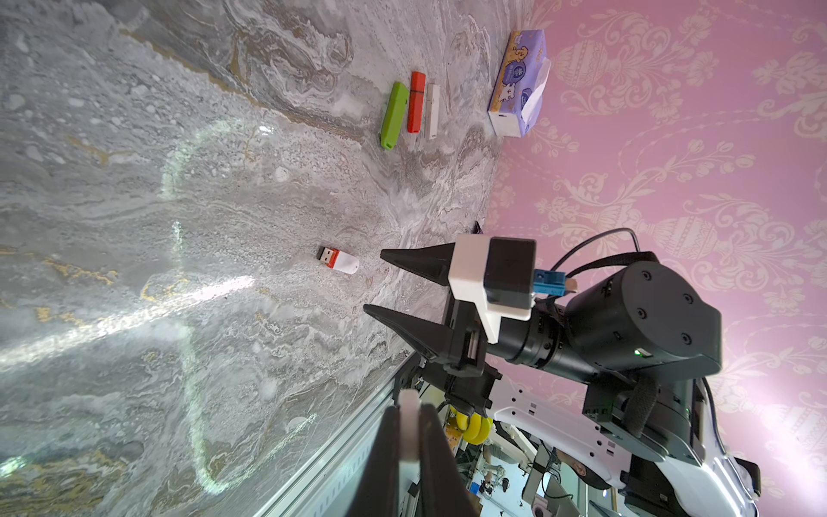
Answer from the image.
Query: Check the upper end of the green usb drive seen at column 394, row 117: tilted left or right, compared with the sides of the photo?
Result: right
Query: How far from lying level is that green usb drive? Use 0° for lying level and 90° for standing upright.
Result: 1 degree
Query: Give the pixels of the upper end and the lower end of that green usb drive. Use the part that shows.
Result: column 403, row 83 and column 386, row 148
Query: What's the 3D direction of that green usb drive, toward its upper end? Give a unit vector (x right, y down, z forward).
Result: x=0.28, y=-0.96, z=-0.10
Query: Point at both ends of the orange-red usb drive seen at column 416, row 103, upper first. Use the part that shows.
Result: column 419, row 72 and column 413, row 133
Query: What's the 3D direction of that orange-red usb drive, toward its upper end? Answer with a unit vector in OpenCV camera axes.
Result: x=0.13, y=-0.91, z=-0.40
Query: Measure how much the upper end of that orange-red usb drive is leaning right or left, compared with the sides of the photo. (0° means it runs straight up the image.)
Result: right by 6 degrees
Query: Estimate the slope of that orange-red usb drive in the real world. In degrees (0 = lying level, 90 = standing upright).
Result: 0 degrees
